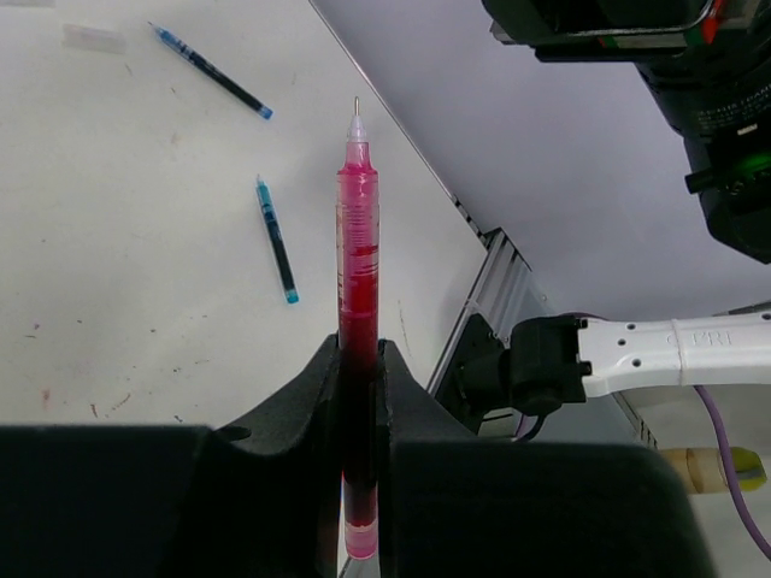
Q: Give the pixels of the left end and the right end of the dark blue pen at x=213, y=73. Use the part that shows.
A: x=148, y=23 and x=270, y=116
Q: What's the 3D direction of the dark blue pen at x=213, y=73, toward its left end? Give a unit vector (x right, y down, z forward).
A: (-0.72, -0.46, -0.53)
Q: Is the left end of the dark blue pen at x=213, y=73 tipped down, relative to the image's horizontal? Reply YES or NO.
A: NO
